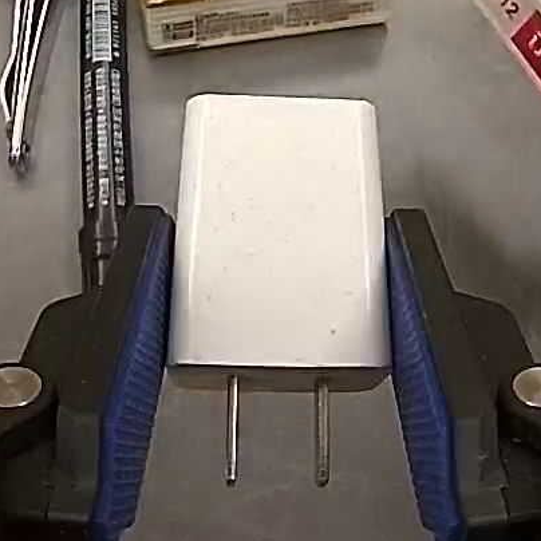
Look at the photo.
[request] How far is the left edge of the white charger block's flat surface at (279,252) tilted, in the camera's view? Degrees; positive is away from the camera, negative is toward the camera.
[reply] -5
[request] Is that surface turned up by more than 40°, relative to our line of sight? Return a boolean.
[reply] False
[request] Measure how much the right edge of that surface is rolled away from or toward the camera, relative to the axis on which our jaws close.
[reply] 4° away.
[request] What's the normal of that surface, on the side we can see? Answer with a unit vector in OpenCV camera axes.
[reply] (0.07, -0.30, -0.95)
